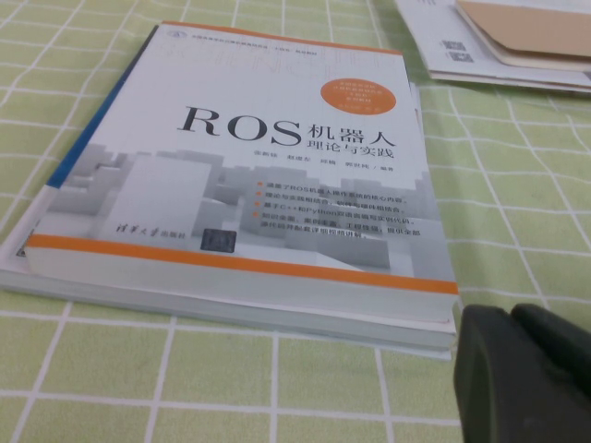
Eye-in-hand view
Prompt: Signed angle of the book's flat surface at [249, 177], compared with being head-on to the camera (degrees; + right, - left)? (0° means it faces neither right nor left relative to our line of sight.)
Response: 0

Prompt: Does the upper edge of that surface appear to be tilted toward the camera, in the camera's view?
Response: nope

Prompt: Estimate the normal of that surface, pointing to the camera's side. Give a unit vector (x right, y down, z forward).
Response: [0.05, -0.76, -0.65]

